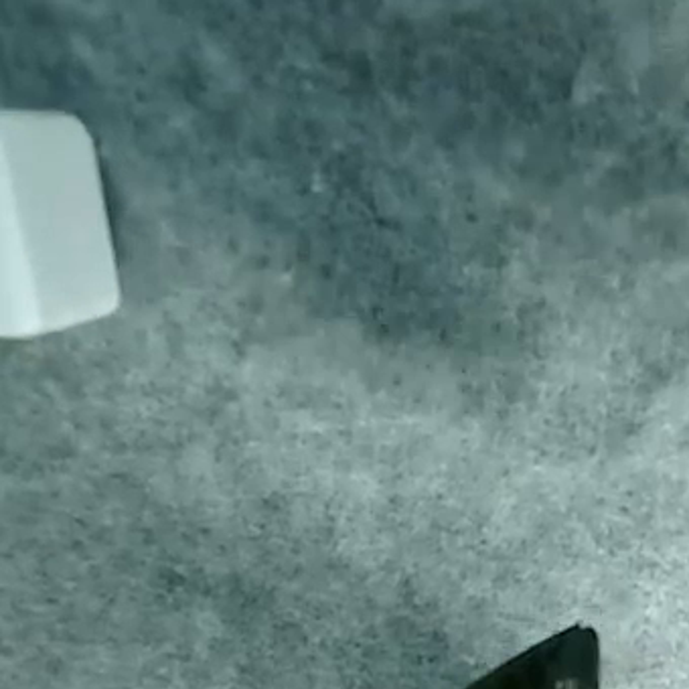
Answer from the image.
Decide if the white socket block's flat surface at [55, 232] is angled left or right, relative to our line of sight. Right
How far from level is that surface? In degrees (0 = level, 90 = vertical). 72°
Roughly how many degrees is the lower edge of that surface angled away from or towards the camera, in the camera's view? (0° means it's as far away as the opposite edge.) 3° away
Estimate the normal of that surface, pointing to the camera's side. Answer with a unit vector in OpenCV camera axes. x=0.80, y=0.10, z=-0.59
